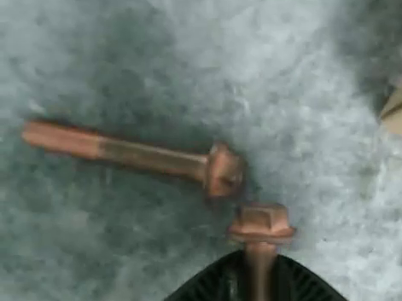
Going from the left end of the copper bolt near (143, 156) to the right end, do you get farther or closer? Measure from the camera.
Closer.

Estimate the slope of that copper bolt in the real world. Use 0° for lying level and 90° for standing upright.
5 degrees.

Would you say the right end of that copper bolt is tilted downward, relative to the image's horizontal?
Yep.

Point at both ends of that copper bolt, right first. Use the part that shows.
(243, 177) and (22, 131)

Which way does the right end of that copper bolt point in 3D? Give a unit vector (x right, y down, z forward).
x=0.94, y=0.19, z=-0.30

